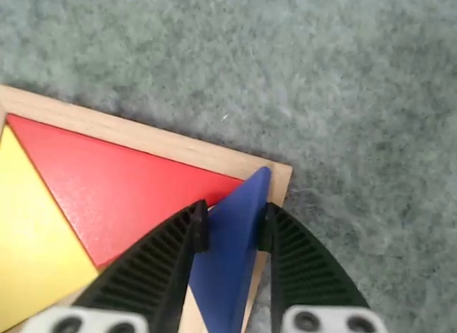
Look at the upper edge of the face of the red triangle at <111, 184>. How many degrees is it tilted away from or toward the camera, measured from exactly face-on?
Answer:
9° toward
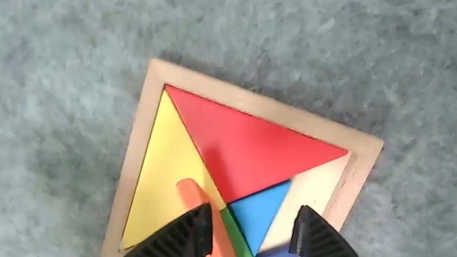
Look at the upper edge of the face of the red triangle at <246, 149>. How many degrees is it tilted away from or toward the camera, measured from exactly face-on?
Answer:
14° toward
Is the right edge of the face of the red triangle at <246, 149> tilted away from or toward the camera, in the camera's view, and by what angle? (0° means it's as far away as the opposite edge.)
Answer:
3° toward
